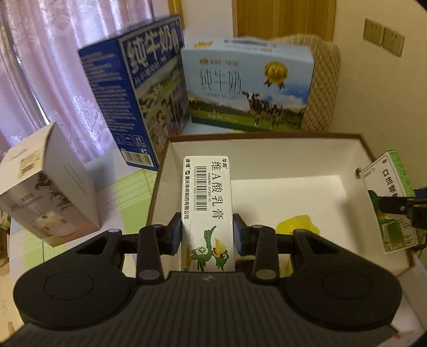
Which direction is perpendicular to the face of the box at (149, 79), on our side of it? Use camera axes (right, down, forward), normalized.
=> [0.96, 0.18, -0.21]
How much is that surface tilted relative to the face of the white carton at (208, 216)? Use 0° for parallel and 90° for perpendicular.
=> 80°
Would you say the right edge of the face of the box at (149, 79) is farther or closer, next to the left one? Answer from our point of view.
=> Farther
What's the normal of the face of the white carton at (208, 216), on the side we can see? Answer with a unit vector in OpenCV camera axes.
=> [0.06, -0.44, -0.90]
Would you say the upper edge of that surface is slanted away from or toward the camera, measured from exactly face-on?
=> Away
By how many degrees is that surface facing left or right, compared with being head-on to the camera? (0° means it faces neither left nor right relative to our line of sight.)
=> 2° right
